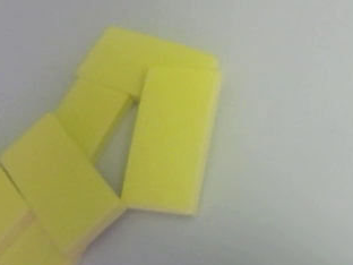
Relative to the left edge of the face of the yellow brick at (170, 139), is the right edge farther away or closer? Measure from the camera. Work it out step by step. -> Normal (right, down, forward): [-0.23, -0.31, -0.92]
Result: closer
